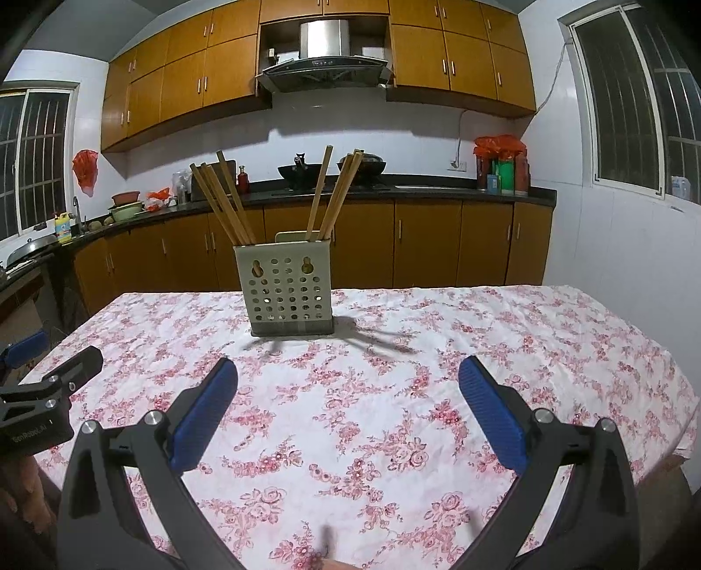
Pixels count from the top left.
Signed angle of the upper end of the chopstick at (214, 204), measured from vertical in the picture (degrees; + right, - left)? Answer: -29
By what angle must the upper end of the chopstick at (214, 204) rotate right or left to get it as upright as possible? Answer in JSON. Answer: {"turn": "right", "degrees": 23}
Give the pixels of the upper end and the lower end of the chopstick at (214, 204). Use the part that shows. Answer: (192, 163) and (237, 245)
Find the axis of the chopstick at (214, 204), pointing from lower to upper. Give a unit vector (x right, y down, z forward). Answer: [-0.36, -0.77, -0.53]
